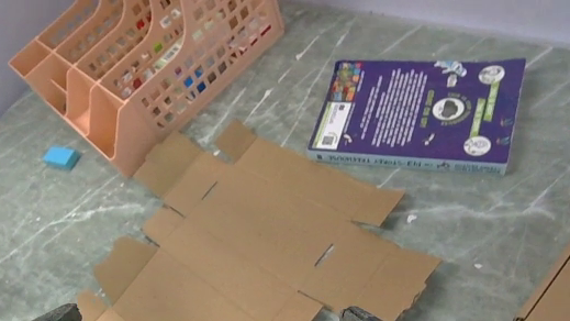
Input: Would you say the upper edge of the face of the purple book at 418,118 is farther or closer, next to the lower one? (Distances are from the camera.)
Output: farther
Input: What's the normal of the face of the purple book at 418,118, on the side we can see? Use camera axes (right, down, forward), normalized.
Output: [-0.26, -0.60, -0.76]
